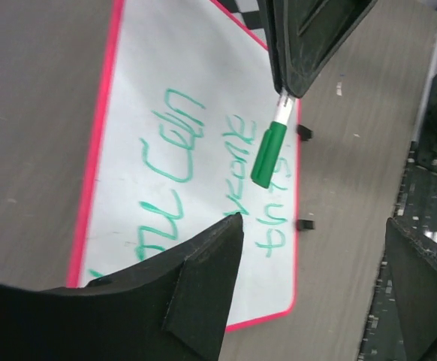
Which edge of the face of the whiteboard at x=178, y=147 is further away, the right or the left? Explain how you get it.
Normal (right, down, forward): x=0.71, y=-0.10, z=-0.70
Result: The right edge.

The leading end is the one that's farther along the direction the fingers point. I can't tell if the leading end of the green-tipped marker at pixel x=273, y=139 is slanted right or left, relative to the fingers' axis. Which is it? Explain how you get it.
Ends: upper x=289, y=92; lower x=257, y=185
Axis, lower to upper (right, down, forward): x=0.32, y=-0.95, z=-0.04
Fingers: x=0.19, y=-0.76, z=0.62
Result: Right.

